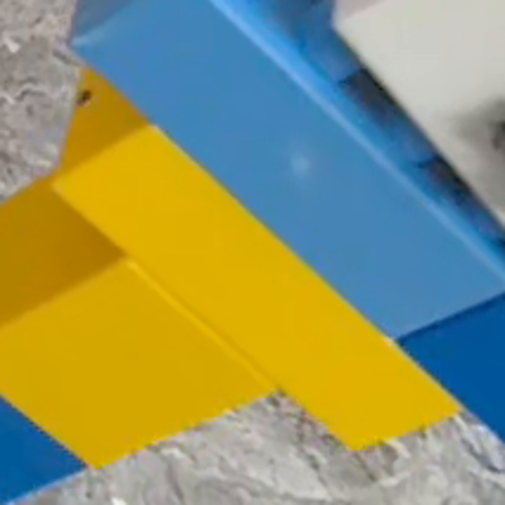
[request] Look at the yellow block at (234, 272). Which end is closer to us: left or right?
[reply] left
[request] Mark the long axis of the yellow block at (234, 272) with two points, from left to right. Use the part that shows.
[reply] (58, 112) and (423, 445)
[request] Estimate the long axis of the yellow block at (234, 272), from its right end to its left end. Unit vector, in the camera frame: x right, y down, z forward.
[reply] x=-0.69, y=-0.62, z=-0.38
